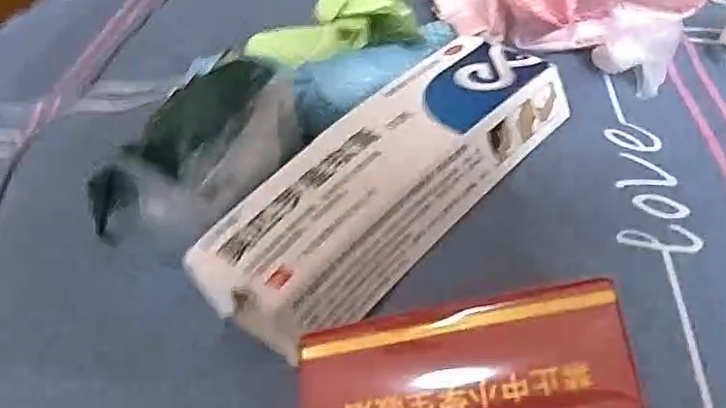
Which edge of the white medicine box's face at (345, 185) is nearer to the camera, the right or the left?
the right edge
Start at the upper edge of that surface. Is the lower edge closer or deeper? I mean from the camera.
closer
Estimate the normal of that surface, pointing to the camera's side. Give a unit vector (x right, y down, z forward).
x=-0.17, y=-0.74, z=-0.66
